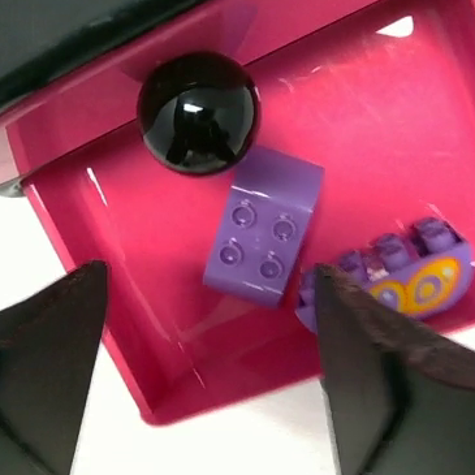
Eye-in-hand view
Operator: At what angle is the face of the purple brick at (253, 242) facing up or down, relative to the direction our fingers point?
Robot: 42° up
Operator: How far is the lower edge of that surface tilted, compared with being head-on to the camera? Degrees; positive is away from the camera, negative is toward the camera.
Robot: 11
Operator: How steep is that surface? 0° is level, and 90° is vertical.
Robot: 5°
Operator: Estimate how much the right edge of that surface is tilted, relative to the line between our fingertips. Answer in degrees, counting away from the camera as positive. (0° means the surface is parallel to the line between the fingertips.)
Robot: -8
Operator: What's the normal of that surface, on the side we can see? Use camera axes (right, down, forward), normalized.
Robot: (-0.13, 0.18, -0.97)
